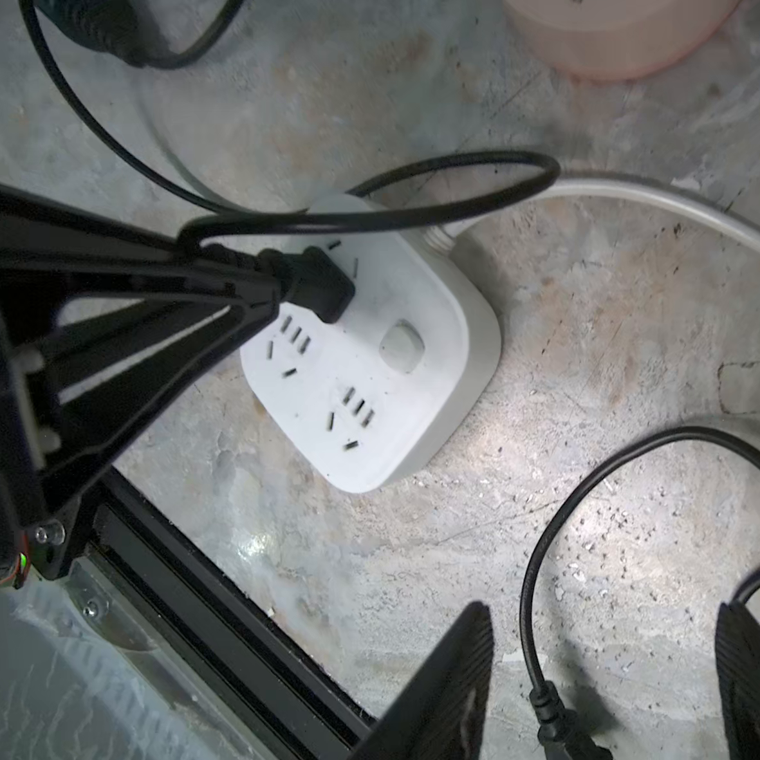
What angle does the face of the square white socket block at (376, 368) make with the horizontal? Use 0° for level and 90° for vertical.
1°
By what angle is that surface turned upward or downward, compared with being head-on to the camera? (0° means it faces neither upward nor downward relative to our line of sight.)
2° downward
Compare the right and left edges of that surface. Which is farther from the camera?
the left edge
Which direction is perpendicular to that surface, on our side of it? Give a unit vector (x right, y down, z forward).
x=-0.66, y=0.05, z=-0.75
